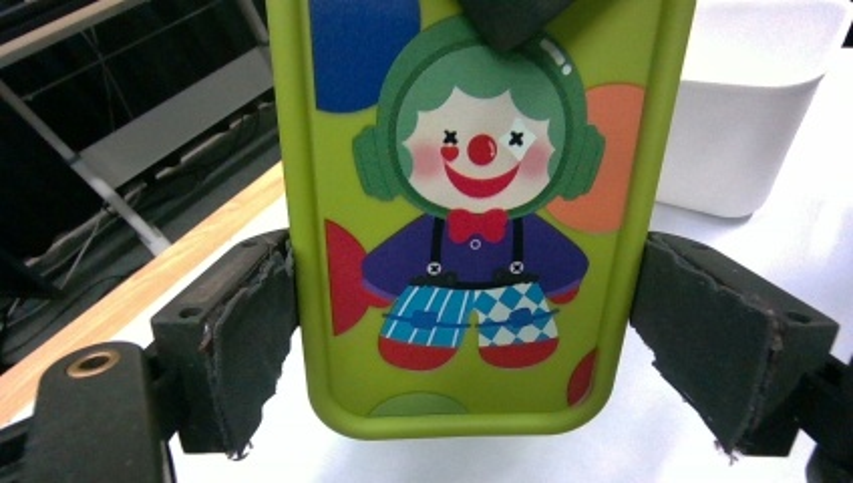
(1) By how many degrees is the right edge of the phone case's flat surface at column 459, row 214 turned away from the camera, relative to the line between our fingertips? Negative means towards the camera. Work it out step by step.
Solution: Normal (right, down, forward): [0.02, 0.38, -0.93]
Line between the fingertips: [1.00, 0.00, 0.00]
Result: 1
